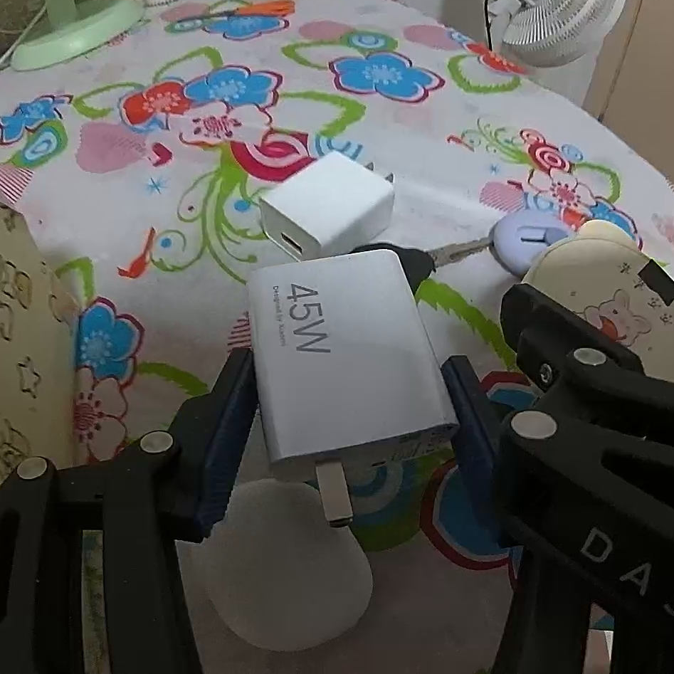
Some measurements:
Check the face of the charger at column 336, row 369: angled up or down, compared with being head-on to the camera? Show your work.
Normal (right, down, forward): (-0.04, -0.49, -0.87)
Result: Up
